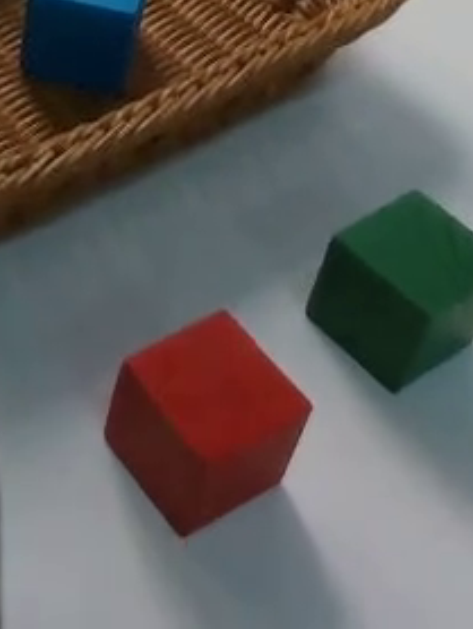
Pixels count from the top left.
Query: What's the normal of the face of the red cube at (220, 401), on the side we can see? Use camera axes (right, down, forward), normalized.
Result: [0.21, -0.61, -0.77]
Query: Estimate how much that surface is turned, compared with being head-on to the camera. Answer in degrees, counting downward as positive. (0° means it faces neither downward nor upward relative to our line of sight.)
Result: -35
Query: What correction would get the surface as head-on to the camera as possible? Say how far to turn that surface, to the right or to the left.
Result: turn it left by 14 degrees
